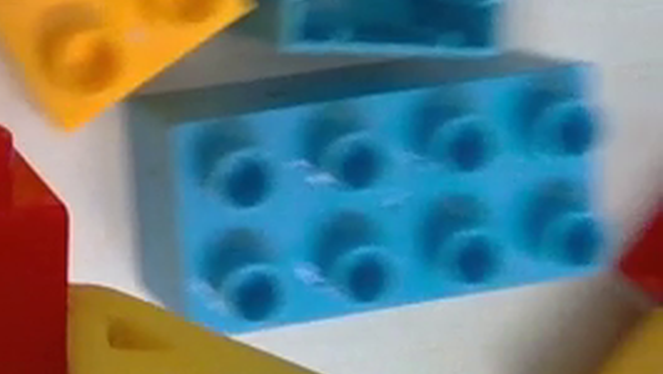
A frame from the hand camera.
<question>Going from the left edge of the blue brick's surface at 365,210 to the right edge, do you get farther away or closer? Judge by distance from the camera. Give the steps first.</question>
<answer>Normal (right, down, forward): (0.51, 0.24, -0.83)
Result: farther away</answer>
